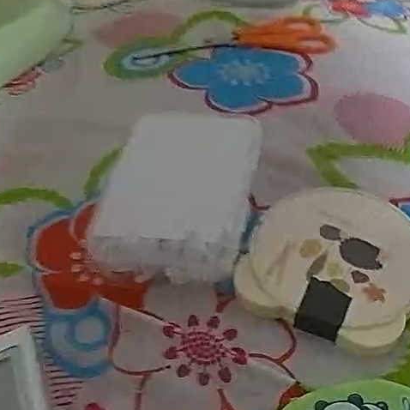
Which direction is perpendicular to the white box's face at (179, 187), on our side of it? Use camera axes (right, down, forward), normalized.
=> [-0.05, -0.69, -0.72]
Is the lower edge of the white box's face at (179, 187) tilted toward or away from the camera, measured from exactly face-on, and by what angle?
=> 46 degrees toward the camera.
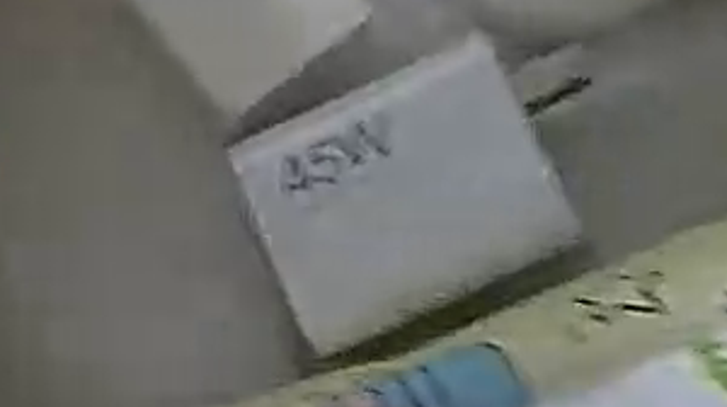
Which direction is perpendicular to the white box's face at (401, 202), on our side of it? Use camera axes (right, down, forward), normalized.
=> [-0.20, -0.10, -0.97]
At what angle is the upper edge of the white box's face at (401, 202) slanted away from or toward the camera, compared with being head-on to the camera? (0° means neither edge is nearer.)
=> 6 degrees away from the camera.
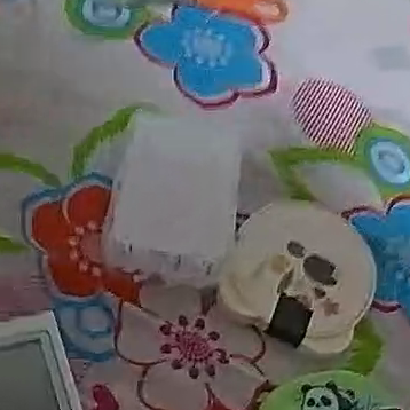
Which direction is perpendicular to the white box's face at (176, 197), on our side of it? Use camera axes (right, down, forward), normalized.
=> [0.22, -0.54, -0.81]
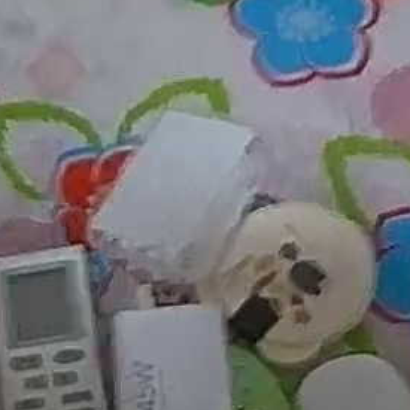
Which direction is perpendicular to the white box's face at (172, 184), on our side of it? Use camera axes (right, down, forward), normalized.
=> [-0.16, -0.54, -0.82]
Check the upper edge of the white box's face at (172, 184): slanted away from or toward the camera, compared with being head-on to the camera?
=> Away from the camera.
